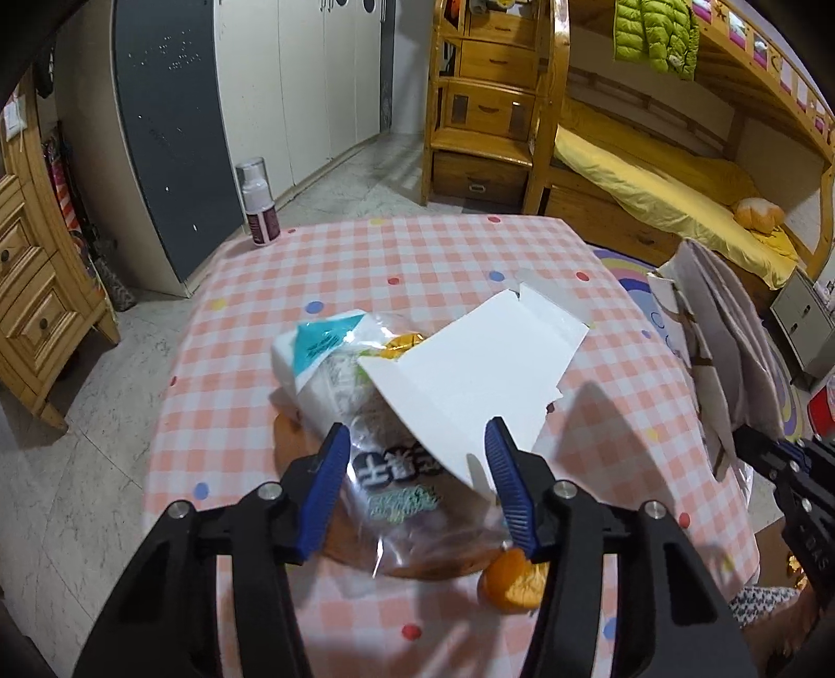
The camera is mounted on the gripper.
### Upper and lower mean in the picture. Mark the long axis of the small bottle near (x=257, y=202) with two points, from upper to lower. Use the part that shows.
(x=247, y=160) and (x=269, y=243)

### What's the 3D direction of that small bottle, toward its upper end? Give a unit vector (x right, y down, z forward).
(-0.06, -0.76, -0.65)

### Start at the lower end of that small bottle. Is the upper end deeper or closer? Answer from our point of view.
Closer

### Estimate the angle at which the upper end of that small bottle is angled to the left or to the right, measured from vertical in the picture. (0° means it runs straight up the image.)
To the left by 14°

